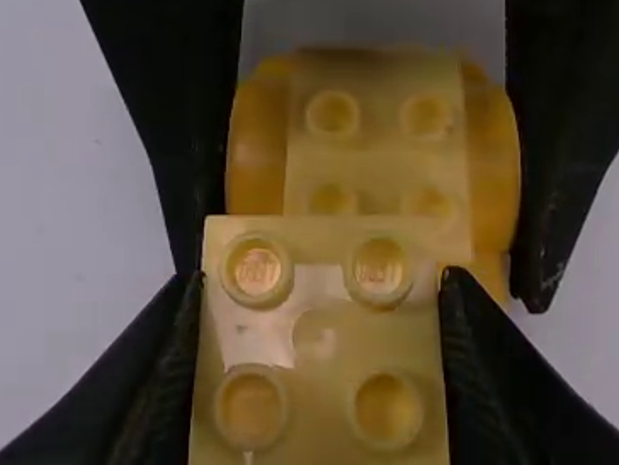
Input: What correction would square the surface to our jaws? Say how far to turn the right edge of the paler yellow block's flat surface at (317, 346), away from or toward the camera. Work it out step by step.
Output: Normal (right, down, forward): (-0.01, -0.19, -0.98)
Line between the fingertips: (1.00, -0.01, -0.03)
Result: turn it 1° toward the camera
